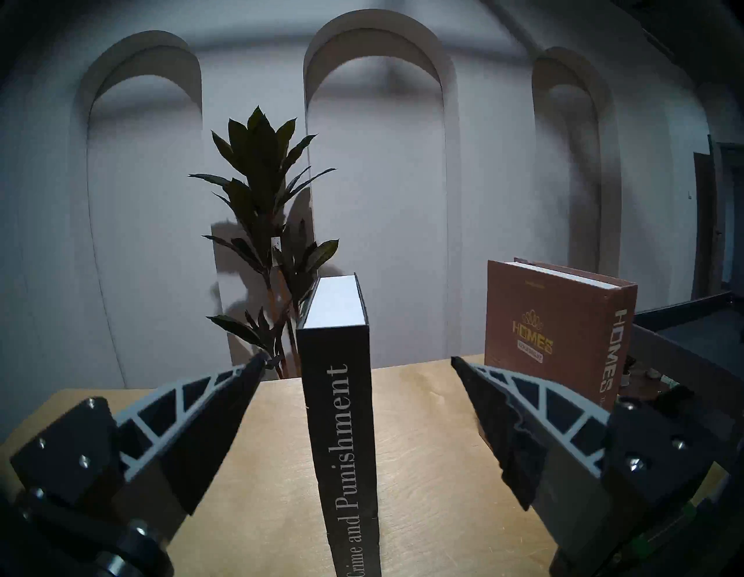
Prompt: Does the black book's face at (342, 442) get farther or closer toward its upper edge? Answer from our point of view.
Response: closer

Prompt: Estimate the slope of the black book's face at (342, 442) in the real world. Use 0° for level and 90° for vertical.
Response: 90°

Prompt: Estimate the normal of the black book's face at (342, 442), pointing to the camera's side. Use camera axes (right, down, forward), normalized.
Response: [0.10, 0.22, -0.97]

